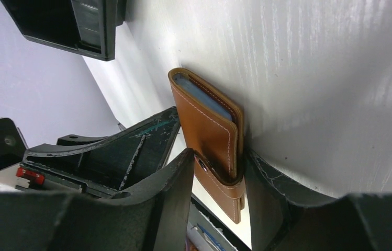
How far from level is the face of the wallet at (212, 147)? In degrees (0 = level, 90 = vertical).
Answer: 4°
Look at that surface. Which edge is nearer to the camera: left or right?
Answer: Right
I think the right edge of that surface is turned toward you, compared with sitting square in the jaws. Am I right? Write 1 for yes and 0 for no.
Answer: 1
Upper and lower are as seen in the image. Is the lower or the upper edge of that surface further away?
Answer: Lower
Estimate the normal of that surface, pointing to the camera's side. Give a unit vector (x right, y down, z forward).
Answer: [-0.78, 0.45, -0.43]
